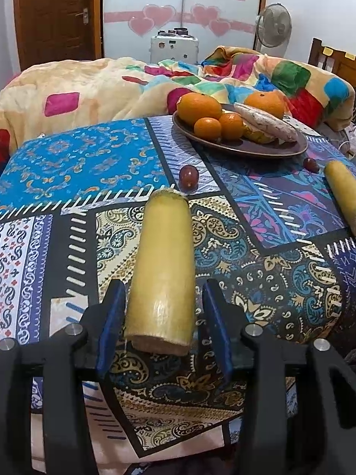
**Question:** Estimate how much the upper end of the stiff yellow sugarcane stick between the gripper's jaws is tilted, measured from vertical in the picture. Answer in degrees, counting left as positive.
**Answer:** -4

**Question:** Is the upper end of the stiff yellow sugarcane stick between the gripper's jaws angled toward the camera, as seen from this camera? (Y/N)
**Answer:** N

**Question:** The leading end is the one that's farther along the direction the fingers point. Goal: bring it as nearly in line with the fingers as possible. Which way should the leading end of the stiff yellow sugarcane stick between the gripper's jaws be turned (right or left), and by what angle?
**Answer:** turn it 4° left

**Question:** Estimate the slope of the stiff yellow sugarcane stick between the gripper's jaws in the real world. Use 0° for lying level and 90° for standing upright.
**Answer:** 2°

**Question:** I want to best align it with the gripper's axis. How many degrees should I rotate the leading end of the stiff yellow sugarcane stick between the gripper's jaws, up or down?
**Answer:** turn it 33° down

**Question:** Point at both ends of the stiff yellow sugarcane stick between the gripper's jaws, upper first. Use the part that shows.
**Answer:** (170, 189) and (158, 354)

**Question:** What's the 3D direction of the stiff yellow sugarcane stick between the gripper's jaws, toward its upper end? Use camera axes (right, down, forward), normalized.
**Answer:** [0.03, -0.78, 0.63]

